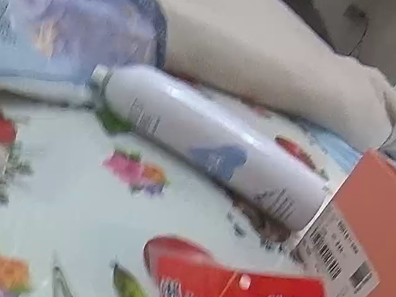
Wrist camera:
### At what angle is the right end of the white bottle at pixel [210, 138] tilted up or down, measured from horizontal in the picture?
34° down.

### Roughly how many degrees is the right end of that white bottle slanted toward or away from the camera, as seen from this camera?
3° toward the camera.

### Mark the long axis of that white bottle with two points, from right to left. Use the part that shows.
[316, 217] and [96, 71]

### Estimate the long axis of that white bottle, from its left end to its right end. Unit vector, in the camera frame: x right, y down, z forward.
x=0.83, y=0.55, z=-0.06

